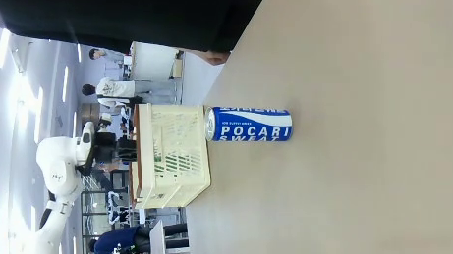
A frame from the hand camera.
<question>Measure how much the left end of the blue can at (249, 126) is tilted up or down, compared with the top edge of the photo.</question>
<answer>1 degree up.</answer>
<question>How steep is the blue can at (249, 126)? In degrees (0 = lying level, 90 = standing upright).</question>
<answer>85 degrees.</answer>
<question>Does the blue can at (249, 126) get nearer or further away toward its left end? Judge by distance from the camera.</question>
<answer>Nearer.</answer>
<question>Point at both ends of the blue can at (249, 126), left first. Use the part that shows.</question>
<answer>(206, 125) and (292, 126)</answer>
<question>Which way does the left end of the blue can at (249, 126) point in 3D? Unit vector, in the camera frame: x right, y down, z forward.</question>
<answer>x=-0.91, y=0.00, z=-0.41</answer>
